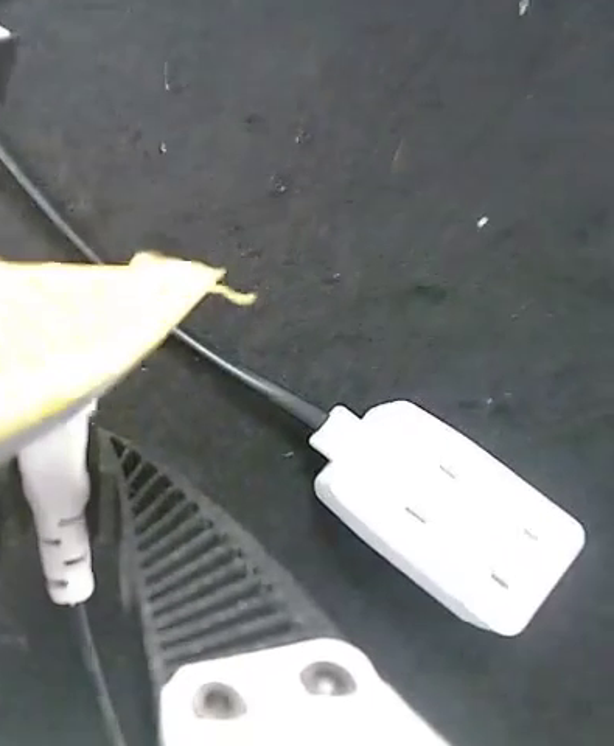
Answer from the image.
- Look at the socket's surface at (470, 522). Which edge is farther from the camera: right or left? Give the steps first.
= Normal (right, down, forward): x=0.22, y=-0.20, z=-0.95
Result: the right edge
